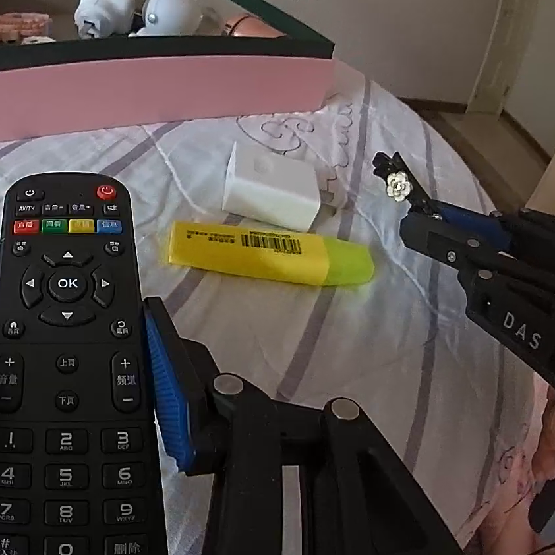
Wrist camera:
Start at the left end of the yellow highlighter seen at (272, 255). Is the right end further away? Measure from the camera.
yes
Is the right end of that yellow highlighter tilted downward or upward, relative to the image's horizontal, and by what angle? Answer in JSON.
{"direction": "down", "degrees": 7}
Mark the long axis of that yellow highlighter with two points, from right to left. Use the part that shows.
(374, 267) and (169, 242)
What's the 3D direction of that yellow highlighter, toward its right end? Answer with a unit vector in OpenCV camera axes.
x=0.94, y=0.12, z=0.30
